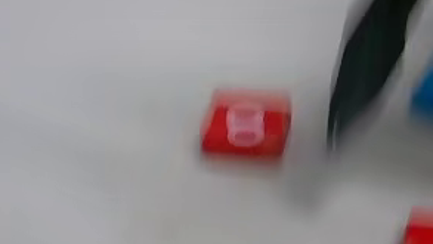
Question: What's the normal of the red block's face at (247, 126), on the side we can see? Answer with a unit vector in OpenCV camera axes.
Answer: x=-0.11, y=-0.80, z=-0.59

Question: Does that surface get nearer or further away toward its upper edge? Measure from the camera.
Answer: Further away.

